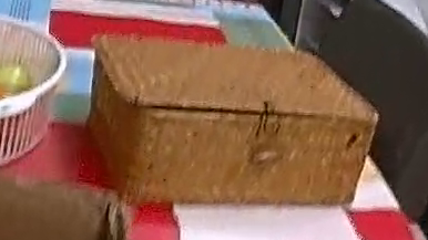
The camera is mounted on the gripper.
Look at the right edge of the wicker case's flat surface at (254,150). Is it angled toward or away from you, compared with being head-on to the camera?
away from me
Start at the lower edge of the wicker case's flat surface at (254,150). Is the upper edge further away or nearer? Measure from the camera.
nearer
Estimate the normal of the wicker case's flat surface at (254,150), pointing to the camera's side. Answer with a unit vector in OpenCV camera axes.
[0.34, 0.44, -0.83]
